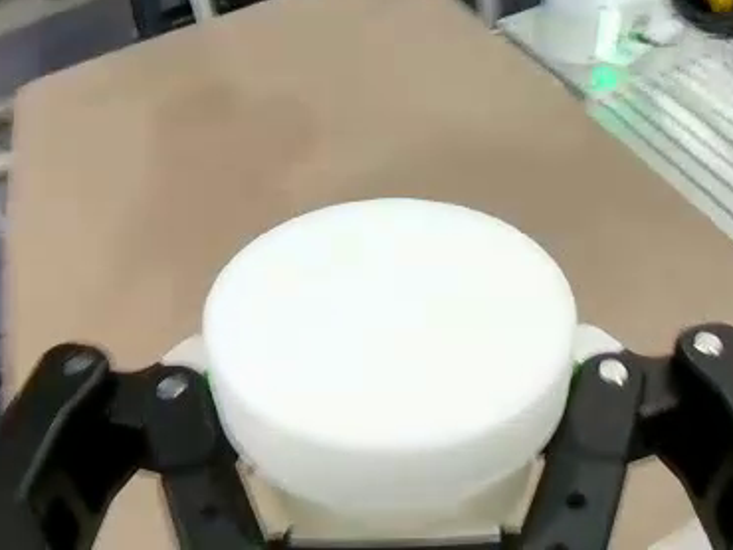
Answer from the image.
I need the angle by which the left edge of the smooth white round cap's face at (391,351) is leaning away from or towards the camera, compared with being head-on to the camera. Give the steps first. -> Normal (right, down, forward): [-0.10, -0.73, -0.68]
Result: 6° away from the camera
